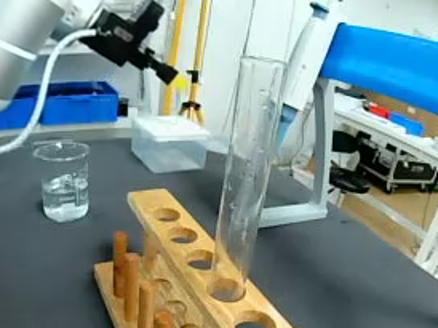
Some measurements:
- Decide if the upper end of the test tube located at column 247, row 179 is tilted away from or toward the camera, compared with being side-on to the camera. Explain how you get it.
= Ends: upper column 267, row 58; lower column 223, row 300
Axis, lower to upper (right, down, forward): (0.14, -0.94, -0.30)
Result: Toward.
